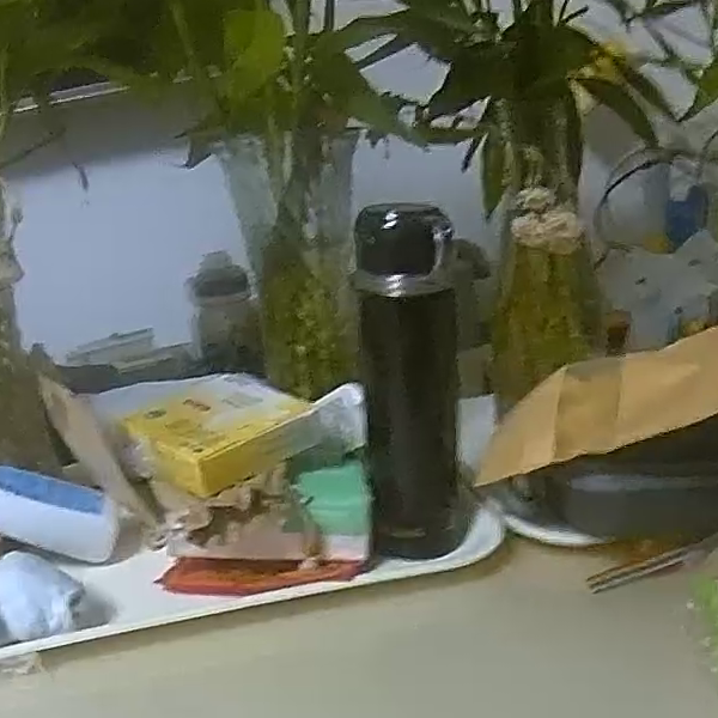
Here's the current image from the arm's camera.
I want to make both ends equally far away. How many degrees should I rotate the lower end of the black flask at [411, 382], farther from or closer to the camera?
Turn it closer to the camera by 21 degrees.
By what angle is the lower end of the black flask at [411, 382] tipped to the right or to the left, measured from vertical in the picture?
Right by 3 degrees.
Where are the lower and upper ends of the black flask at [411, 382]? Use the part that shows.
[418, 562] and [399, 203]
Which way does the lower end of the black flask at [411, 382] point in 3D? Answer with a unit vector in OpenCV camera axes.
[0.06, 0.95, 0.31]
